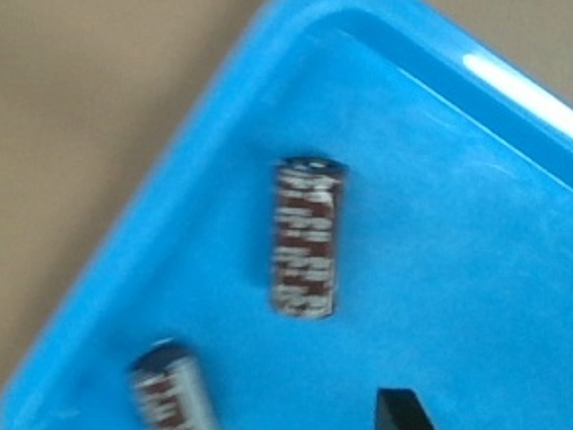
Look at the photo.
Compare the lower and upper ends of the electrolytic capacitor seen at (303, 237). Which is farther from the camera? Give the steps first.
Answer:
Ends: lower (302, 318); upper (305, 157)
Axis, upper to lower (right, down, forward): [-0.02, 0.97, 0.26]
Result: lower
